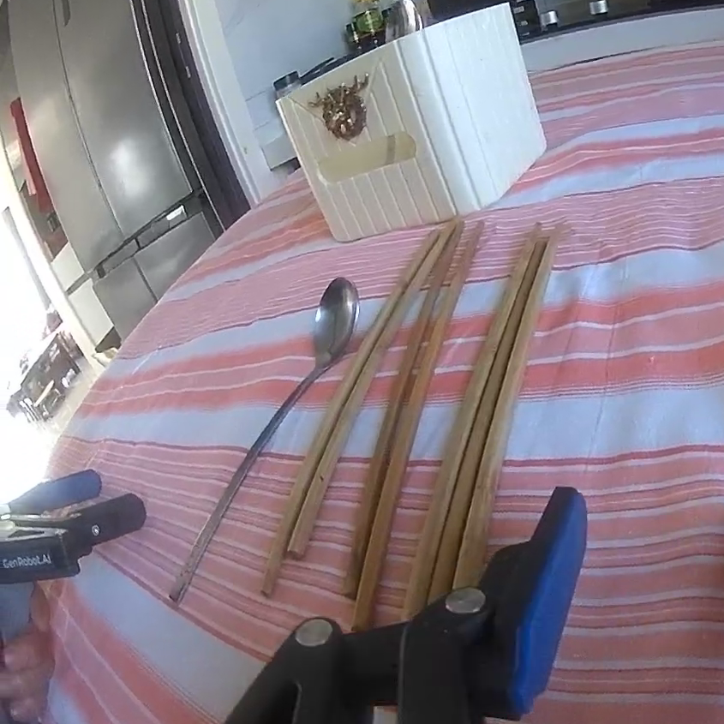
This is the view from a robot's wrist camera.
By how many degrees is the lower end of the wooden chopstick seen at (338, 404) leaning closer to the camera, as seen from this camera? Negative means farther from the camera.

40

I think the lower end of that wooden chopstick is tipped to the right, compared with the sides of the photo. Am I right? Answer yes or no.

no

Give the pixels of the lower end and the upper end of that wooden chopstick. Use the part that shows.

(263, 593) and (440, 227)

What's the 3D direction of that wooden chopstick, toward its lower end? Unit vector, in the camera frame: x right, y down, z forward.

[-0.38, 0.68, -0.63]

